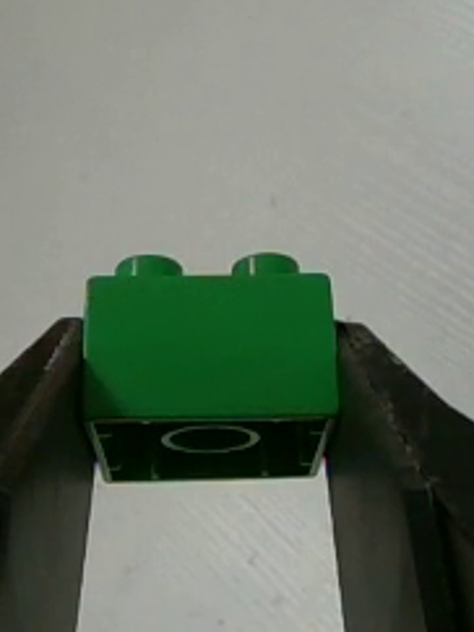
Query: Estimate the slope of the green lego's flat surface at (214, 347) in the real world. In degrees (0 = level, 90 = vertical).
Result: 37°
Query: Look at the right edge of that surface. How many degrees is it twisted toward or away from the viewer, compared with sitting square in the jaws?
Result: 0°
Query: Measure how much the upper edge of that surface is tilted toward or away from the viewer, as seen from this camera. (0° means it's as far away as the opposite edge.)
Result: away from the viewer by 18°
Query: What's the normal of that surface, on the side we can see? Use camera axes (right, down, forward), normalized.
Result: (0.01, -0.34, -0.94)
